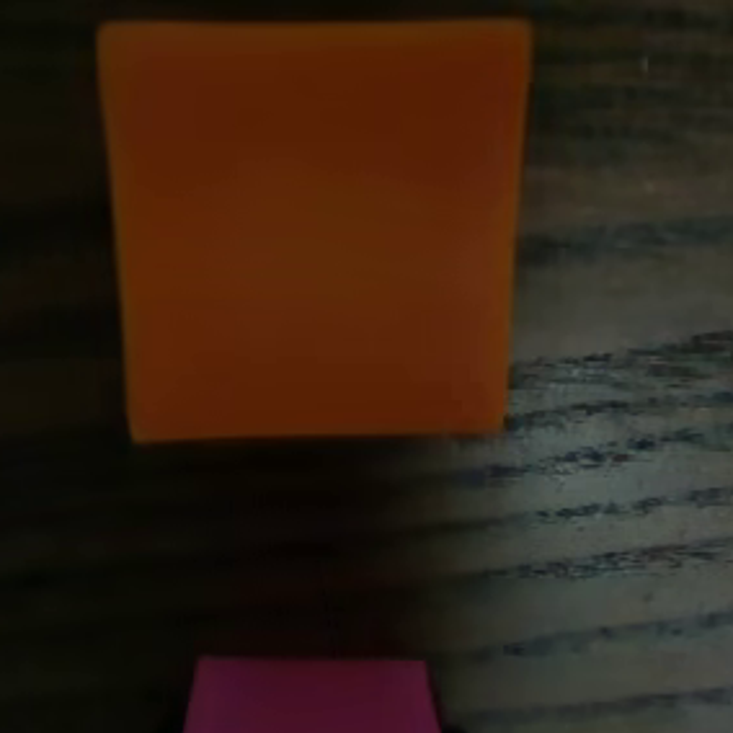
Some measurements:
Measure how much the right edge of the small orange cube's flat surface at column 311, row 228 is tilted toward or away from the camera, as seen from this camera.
2 degrees away

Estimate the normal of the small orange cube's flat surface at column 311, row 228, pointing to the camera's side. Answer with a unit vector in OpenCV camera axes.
x=0.10, y=0.25, z=-0.96

